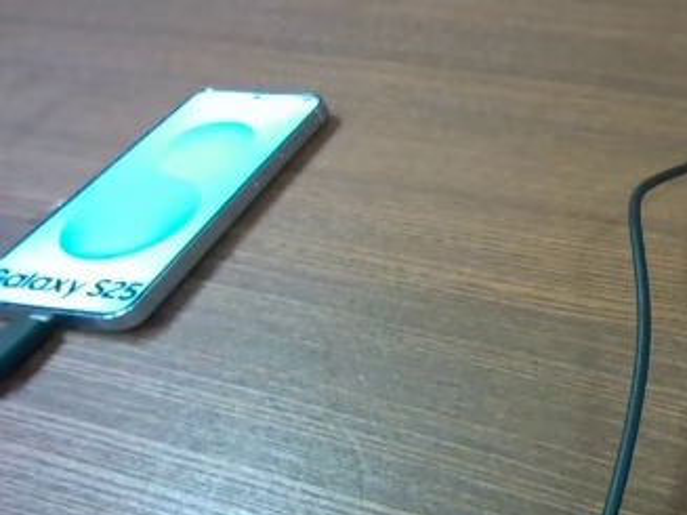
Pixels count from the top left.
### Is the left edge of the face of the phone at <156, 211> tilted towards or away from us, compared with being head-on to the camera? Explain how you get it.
Normal (right, down, forward): x=-0.33, y=-0.74, z=-0.58
Result: away from us

